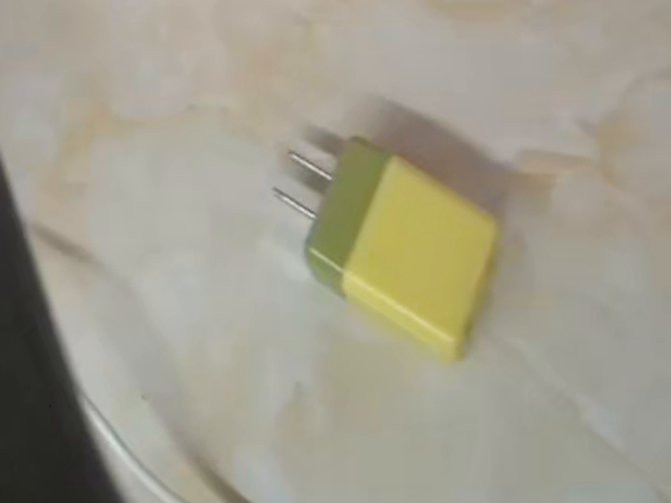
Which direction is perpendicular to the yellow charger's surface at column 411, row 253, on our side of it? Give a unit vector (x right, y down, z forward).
(-0.07, -0.24, -0.97)

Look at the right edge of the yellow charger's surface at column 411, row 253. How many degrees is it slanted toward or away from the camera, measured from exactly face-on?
1 degree toward the camera.

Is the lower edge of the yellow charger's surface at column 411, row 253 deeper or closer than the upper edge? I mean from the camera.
Closer.

